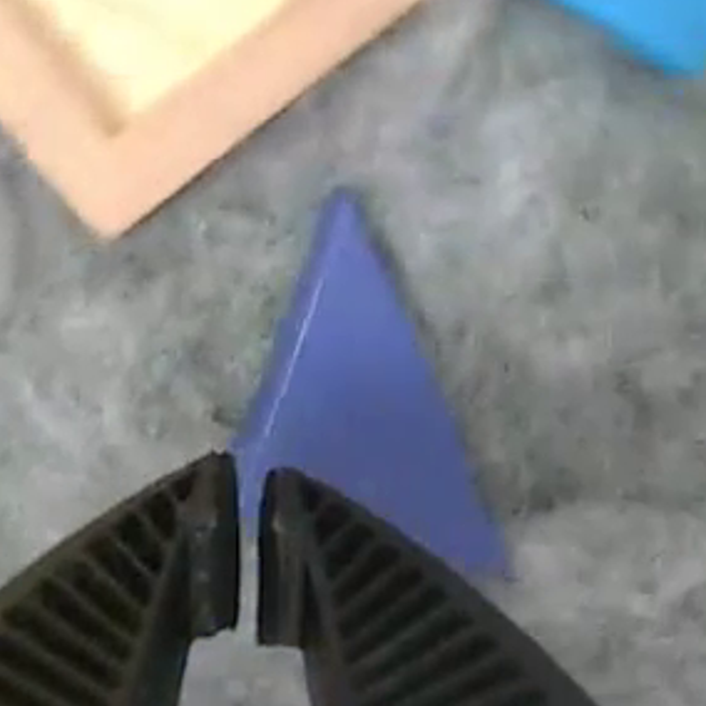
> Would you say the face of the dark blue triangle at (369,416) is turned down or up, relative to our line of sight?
down
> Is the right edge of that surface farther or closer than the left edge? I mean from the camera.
farther
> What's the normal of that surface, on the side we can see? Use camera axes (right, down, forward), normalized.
[0.29, 0.32, -0.90]
